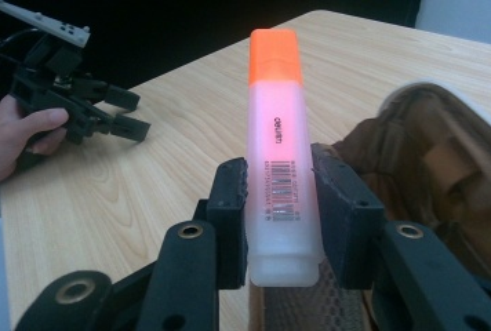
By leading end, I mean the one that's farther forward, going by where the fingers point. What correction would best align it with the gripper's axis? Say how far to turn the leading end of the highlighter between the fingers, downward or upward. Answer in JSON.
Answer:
{"turn": "down", "degrees": 46}
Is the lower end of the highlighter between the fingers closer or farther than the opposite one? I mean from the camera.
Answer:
Closer
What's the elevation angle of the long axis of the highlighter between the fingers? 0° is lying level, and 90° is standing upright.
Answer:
21 degrees
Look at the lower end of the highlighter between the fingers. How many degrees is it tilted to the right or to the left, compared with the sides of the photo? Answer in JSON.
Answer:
{"direction": "right", "degrees": 3}
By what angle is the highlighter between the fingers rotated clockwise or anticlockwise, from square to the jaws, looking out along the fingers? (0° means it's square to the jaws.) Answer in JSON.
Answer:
{"direction": "anticlockwise", "degrees": 1}
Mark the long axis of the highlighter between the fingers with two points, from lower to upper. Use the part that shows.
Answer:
(286, 286) and (274, 28)
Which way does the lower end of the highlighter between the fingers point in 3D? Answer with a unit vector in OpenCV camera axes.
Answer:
x=-0.01, y=0.90, z=-0.44
